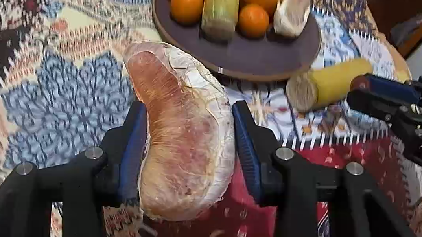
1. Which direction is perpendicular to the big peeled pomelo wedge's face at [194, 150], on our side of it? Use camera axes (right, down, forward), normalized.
x=-0.04, y=-0.30, z=-0.95
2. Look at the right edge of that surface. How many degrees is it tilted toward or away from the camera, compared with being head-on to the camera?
6 degrees toward
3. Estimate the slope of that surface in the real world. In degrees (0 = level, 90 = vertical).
19 degrees
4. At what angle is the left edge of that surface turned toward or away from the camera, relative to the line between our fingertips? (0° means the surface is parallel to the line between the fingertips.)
7 degrees away
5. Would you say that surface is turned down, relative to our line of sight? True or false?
false
